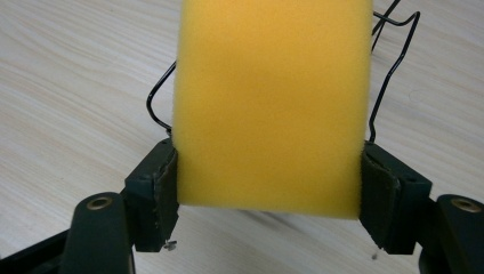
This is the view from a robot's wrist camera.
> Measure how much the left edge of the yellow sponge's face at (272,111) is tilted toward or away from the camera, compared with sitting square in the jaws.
3 degrees away.
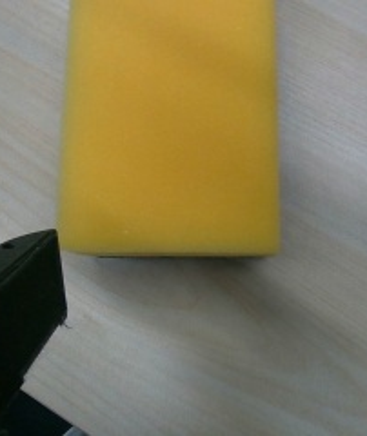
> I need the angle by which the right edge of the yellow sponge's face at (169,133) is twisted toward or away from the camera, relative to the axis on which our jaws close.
1 degree toward.
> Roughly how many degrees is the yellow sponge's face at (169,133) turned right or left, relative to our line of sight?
7 degrees left.
